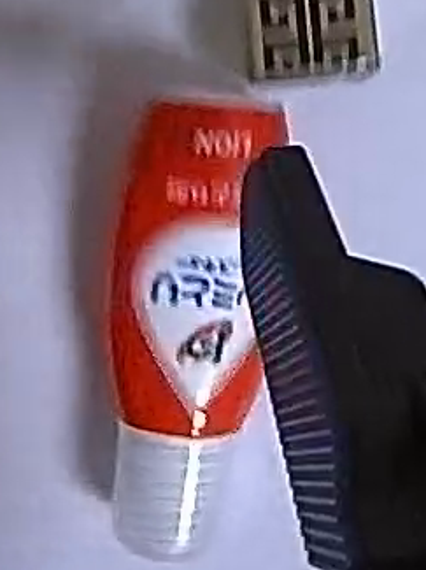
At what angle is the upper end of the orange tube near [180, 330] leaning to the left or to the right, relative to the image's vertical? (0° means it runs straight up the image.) 3° right.
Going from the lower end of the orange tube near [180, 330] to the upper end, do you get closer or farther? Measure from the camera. Closer.
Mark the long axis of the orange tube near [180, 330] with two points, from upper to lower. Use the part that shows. [189, 100] and [167, 557]
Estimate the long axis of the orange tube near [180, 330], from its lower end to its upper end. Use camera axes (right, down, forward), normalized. (0.04, -0.98, -0.19)
